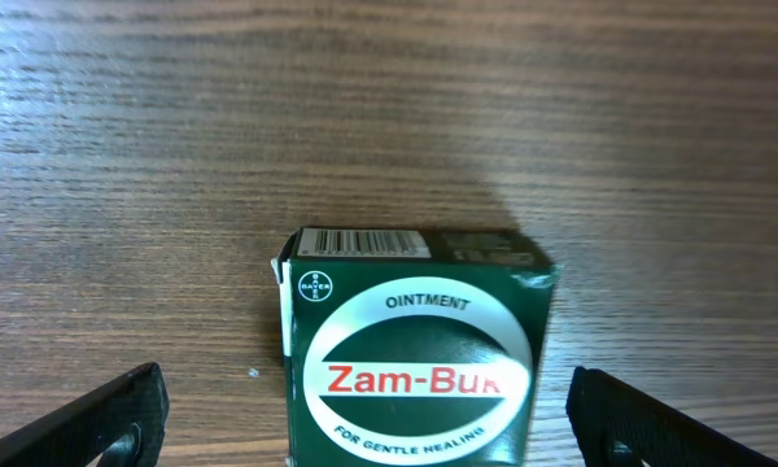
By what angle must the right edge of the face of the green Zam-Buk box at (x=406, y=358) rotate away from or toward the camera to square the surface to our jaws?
turn it 3° toward the camera
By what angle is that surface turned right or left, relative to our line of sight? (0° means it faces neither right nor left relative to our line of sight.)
7° right
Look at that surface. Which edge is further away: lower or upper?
lower
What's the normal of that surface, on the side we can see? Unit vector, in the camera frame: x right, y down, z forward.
(0.07, 0.27, -0.96)
